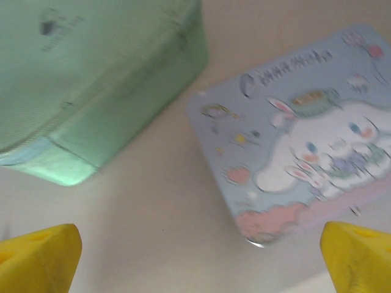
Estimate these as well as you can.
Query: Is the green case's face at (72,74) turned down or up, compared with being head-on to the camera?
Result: Up.
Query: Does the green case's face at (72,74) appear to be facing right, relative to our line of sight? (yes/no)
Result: No.
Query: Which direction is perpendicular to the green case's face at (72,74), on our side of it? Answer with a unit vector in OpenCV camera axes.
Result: [-0.15, -0.37, -0.92]
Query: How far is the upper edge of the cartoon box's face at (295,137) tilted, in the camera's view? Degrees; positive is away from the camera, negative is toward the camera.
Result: 21
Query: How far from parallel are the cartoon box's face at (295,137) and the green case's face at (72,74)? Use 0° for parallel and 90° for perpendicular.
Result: 5°.
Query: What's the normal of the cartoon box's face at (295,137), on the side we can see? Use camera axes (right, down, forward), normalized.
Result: [-0.11, -0.31, -0.95]
